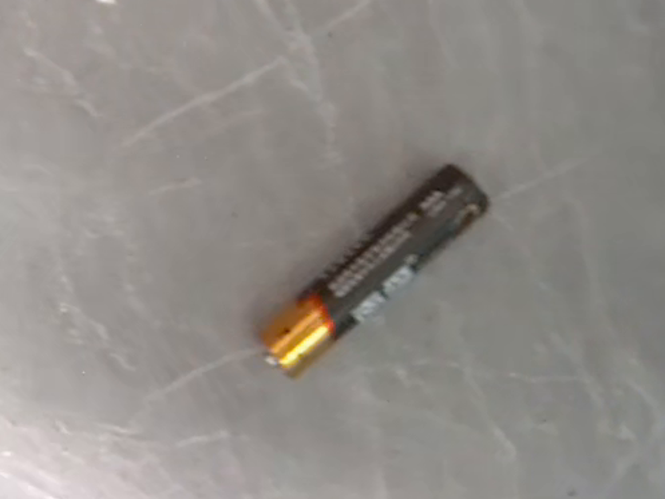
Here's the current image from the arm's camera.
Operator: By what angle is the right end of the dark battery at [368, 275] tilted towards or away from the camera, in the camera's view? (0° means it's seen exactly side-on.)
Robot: away by 8°
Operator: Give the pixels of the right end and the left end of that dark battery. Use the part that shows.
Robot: [474, 180] and [270, 361]
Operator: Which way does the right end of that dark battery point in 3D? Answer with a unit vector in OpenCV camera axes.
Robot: x=0.74, y=-0.66, z=0.13
